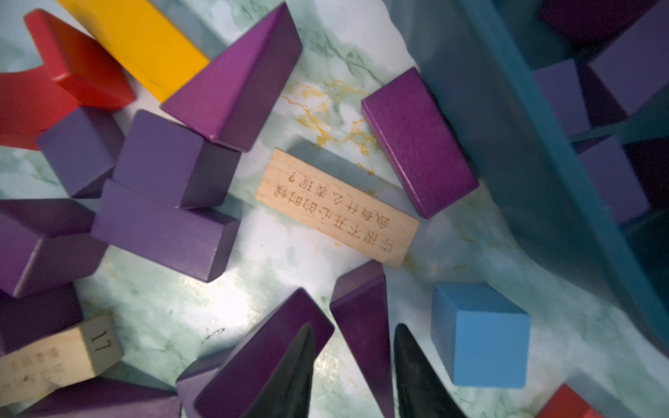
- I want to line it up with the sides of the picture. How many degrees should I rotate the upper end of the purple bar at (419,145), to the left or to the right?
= turn it right by 29°
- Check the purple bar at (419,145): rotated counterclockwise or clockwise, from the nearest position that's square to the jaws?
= CCW
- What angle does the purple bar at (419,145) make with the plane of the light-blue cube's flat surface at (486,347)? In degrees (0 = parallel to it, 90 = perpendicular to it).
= 1°
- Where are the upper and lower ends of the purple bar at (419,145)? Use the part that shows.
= (385,83) and (452,206)
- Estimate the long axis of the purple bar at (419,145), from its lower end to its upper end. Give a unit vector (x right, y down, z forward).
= x=-0.51, y=-0.86, z=-0.01
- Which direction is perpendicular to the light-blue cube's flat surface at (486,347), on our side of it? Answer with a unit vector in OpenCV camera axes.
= x=-0.07, y=0.06, z=-1.00
